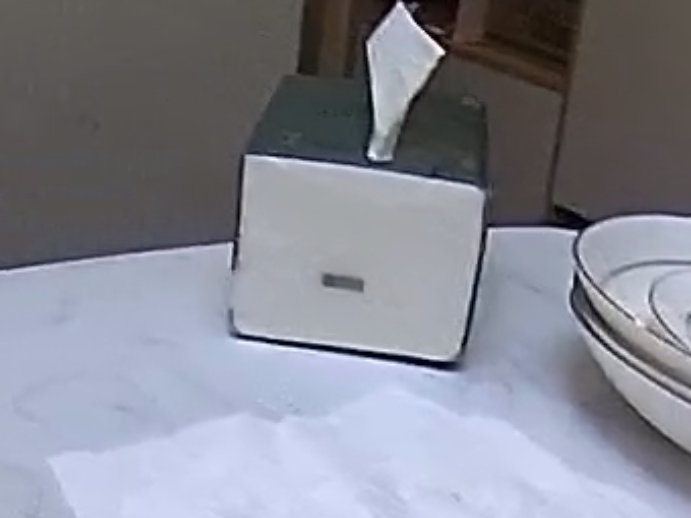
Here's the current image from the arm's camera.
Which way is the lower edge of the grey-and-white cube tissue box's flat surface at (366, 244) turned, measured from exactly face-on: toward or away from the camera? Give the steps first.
Normal (right, down, forward): x=-0.07, y=0.32, z=-0.94
Result: Away.

